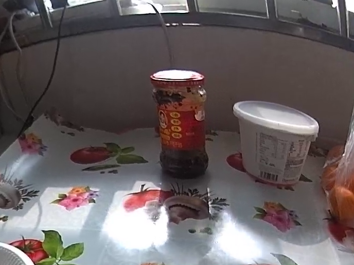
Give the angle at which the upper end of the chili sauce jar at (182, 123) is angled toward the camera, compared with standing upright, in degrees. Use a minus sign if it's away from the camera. -1
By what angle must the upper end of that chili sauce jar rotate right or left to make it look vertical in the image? Turn it 4° right.
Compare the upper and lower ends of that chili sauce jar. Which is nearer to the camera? Upper.
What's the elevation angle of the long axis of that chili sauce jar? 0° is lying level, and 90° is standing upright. 89°.
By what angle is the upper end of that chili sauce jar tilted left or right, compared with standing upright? 0°.
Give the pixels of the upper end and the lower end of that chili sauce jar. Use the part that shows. (176, 70) and (185, 178)
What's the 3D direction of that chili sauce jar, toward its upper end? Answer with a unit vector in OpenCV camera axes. [-0.03, -0.94, -0.34]
